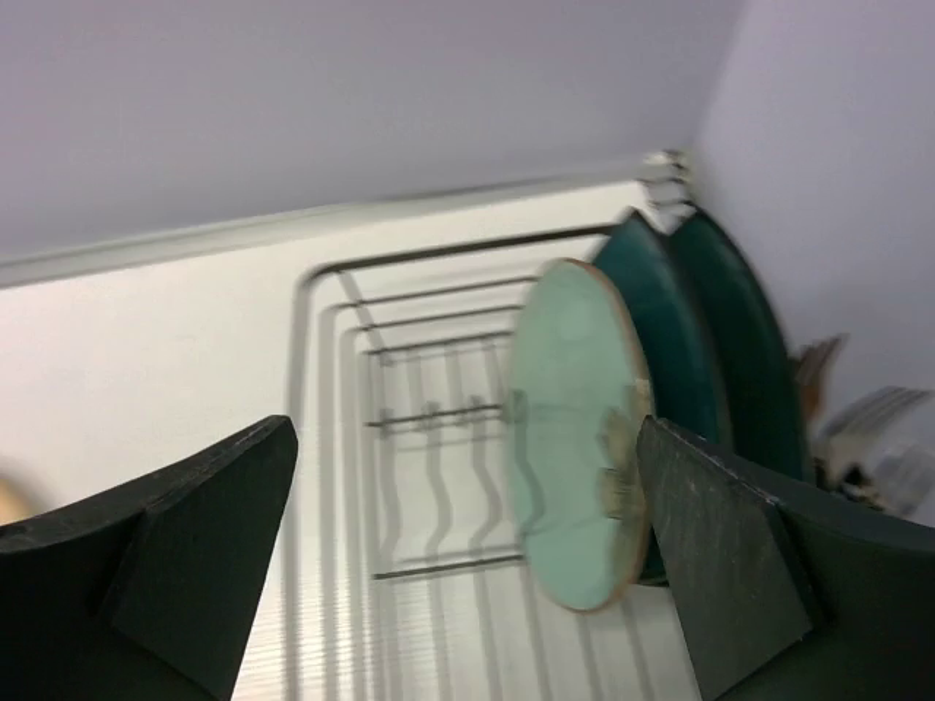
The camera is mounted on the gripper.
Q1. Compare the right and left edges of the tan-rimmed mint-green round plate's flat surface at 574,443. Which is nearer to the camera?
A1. The right edge

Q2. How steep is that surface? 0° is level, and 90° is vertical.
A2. 71°

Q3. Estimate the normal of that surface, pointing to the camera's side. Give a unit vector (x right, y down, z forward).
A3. (-0.96, 0.01, -0.29)

